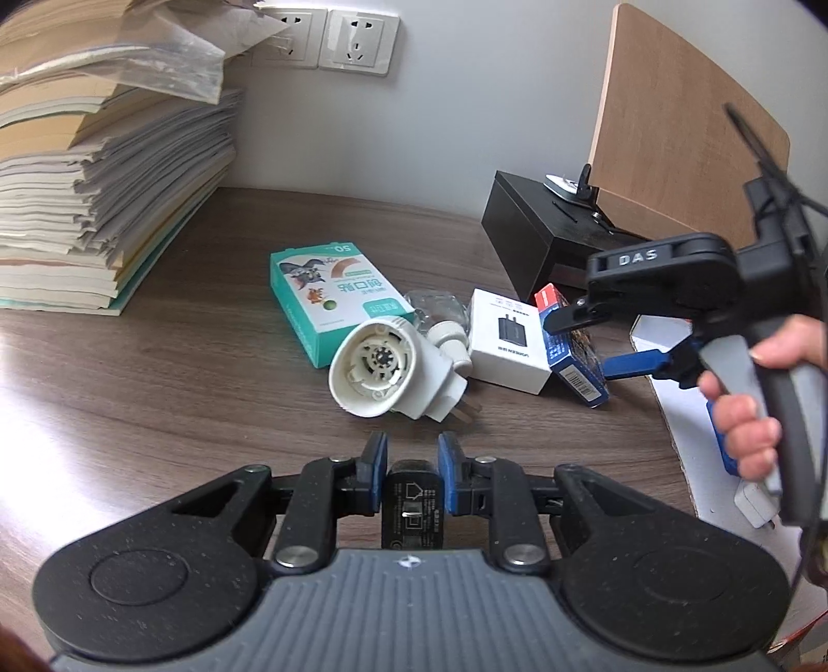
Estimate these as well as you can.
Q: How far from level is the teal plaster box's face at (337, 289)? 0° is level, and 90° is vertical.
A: 1 degree
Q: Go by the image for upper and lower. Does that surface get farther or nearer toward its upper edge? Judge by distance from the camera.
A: farther
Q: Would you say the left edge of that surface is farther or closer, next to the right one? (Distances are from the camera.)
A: closer
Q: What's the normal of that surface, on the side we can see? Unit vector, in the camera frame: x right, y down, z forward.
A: x=0.21, y=-0.76, z=-0.62
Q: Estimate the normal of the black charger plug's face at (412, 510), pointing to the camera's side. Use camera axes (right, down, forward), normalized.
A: x=0.06, y=-0.27, z=-0.96
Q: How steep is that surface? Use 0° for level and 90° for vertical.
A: 35 degrees
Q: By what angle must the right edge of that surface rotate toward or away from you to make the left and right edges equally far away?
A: turn it toward me by 4 degrees
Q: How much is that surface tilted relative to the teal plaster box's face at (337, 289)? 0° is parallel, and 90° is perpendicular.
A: 36 degrees
